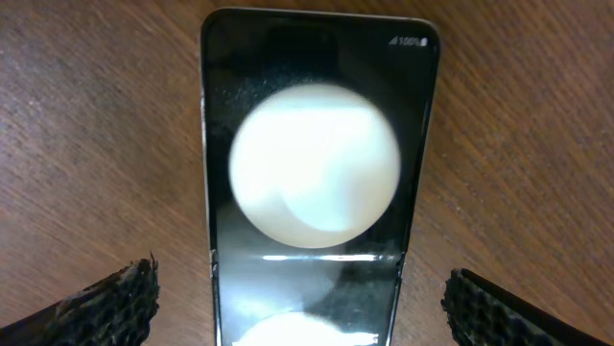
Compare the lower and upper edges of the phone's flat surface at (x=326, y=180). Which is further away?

Lower.

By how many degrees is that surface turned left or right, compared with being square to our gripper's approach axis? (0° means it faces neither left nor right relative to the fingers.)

3° right.

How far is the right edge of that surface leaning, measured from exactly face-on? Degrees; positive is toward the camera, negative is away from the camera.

-6

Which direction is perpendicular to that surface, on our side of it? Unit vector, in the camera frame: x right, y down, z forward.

(0.04, 0.30, -0.95)

